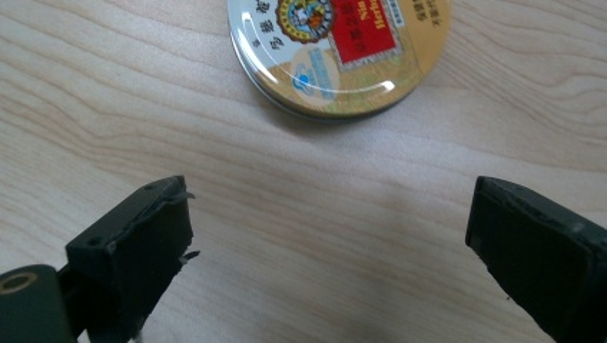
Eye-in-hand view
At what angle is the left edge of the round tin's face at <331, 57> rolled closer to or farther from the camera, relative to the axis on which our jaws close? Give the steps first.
Normal (right, down, forward): x=0.07, y=0.00, z=-1.00
Line between the fingertips: x=1.00, y=0.01, z=0.01
Result: Closer to the camera by 3 degrees
